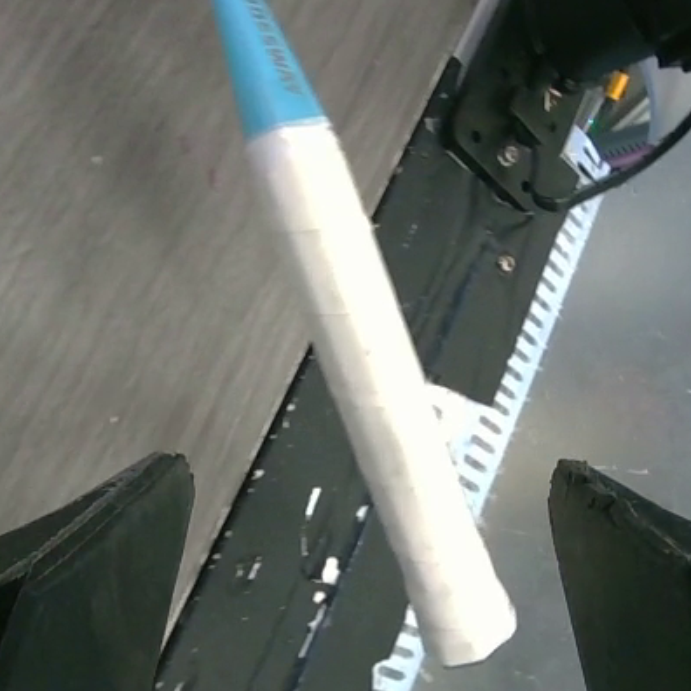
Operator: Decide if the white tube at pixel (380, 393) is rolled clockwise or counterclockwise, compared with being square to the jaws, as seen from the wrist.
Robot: counterclockwise
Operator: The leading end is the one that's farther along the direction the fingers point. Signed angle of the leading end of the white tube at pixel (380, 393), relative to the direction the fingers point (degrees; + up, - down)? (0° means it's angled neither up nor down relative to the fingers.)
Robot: 52
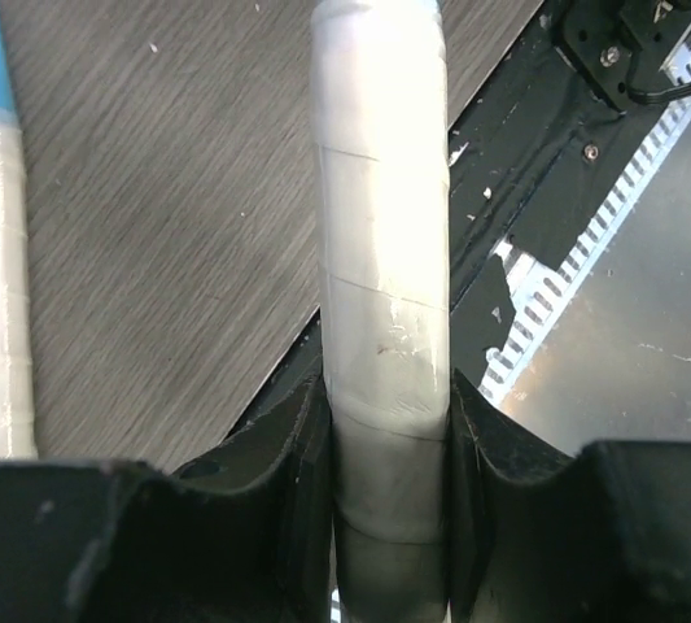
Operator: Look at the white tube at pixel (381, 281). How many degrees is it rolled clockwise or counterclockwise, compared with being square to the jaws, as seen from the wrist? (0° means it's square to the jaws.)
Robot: counterclockwise by 2°
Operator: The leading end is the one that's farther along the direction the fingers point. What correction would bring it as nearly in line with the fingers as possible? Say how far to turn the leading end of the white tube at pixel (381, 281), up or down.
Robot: turn it down by 51°
